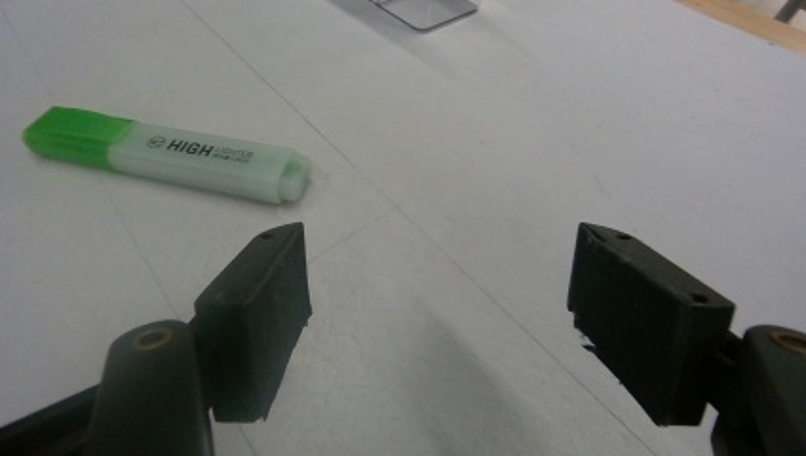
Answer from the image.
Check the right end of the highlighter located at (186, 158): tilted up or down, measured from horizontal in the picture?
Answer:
Down
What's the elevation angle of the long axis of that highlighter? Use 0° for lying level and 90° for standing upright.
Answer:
1 deg
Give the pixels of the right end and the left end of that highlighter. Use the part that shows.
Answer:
(308, 181) and (24, 128)
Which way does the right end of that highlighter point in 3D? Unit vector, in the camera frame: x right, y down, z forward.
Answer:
[0.98, 0.19, -0.07]
